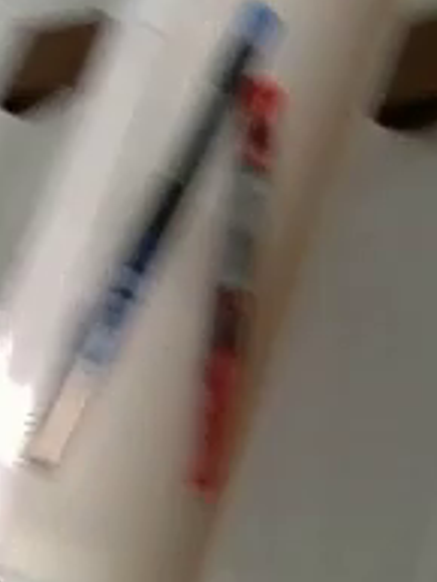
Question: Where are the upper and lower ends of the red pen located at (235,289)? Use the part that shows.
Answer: (265,79) and (206,496)

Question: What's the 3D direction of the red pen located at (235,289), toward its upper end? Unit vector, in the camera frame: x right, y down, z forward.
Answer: [0.13, -0.95, 0.27]

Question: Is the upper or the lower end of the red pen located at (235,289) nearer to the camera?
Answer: Lower.

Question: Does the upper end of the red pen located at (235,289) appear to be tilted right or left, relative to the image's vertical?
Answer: Right.

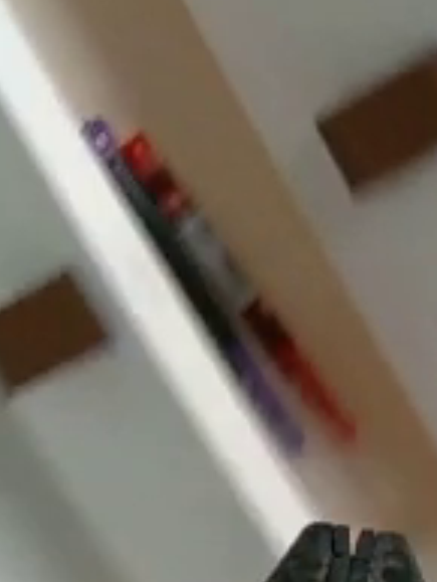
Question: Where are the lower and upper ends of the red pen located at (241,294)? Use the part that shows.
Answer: (350,441) and (126,141)

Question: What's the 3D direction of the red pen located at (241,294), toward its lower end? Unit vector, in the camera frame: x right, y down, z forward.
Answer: [0.60, 0.80, 0.04]

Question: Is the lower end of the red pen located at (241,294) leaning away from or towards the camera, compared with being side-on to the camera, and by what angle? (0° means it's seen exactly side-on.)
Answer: Away by 3°.

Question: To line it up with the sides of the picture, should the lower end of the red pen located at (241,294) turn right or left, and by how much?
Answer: Turn it left by 37°.

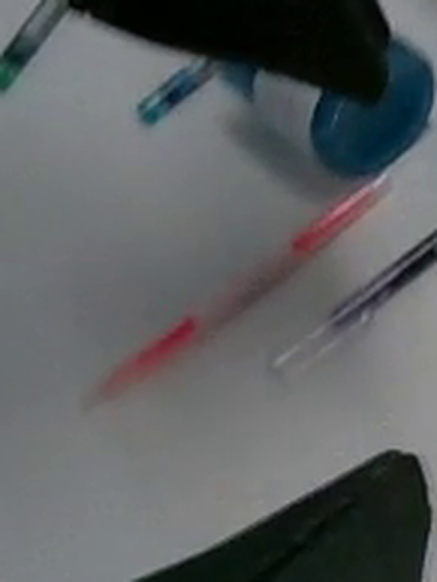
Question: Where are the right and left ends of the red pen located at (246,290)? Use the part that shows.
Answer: (391,181) and (91,408)

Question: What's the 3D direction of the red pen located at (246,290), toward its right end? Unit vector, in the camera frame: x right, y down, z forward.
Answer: [0.77, -0.63, 0.08]

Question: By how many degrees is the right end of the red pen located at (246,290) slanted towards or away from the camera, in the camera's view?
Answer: Away by 6°.

